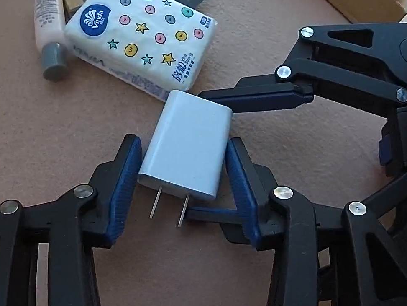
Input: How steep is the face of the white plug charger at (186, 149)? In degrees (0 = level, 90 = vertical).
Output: 3°
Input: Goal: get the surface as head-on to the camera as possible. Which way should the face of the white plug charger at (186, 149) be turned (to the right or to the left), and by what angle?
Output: Turn it 11° left
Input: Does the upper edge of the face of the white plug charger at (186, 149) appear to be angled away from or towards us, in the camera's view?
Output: Away
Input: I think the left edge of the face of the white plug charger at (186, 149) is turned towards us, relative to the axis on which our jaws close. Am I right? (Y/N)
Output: Y
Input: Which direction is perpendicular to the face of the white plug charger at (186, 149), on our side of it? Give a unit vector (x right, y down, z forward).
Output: (0.24, -0.28, -0.93)
